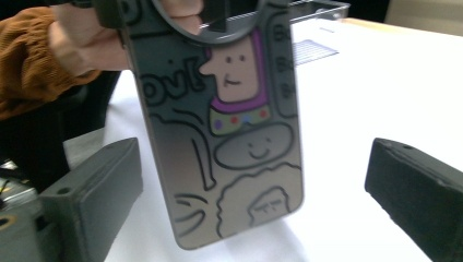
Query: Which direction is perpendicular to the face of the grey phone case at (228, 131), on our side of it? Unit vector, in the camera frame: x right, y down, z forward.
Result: [0.23, 0.22, -0.95]
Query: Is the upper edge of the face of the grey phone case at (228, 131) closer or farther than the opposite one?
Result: closer
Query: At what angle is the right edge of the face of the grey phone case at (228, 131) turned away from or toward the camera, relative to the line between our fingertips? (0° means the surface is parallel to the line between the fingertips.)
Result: away by 13°
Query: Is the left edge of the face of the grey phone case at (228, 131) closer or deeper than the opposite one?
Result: closer
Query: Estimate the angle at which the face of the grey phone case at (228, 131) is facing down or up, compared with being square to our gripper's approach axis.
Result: up by 5°
